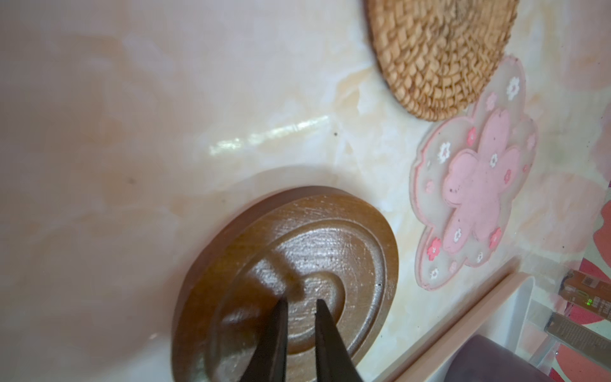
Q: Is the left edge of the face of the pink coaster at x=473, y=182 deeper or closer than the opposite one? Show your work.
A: Normal (right, down, forward): (0.46, 0.27, -0.84)
Result: closer
